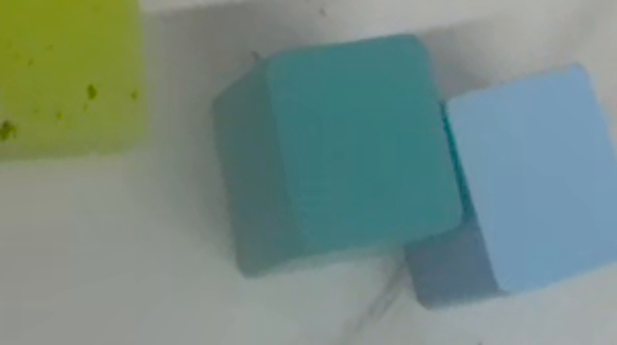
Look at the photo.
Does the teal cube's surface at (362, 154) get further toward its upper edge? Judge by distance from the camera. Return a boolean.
true
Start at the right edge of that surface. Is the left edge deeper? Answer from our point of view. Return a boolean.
false
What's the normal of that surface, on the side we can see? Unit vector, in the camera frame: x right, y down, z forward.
(0.33, -0.17, -0.93)
